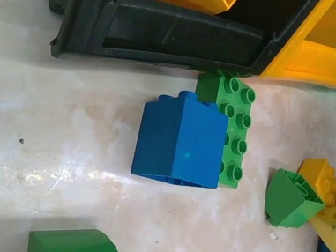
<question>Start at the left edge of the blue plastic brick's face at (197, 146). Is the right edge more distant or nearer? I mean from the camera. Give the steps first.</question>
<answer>Normal (right, down, forward): x=0.63, y=-0.06, z=-0.77
Result: More distant.</answer>
